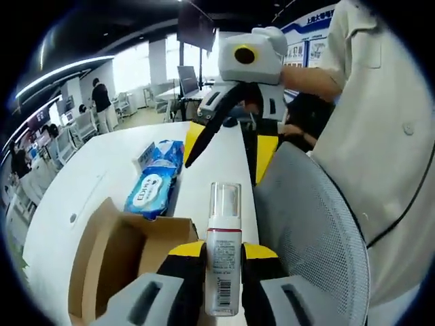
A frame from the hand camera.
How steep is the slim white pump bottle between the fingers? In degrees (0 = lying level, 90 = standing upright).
19 degrees

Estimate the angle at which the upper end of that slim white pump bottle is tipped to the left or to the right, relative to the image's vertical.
right by 1 degree

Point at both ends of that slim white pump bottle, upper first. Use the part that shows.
x=225, y=182 and x=222, y=316

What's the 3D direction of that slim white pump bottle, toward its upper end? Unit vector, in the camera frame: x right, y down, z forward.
(0.05, -0.83, 0.56)

